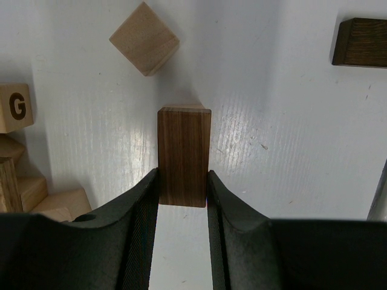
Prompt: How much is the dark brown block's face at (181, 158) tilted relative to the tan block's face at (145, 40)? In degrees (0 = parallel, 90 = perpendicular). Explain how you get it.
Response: Normal (right, down, forward): (-0.08, 0.23, -0.97)
Other normal: (0.07, 0.27, -0.96)
Result: 9 degrees

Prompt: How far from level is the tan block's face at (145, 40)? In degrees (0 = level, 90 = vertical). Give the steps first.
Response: Normal (right, down, forward): (0.07, 0.27, -0.96)
Up: (0.05, 0.28, -0.96)
Result: 1 degree

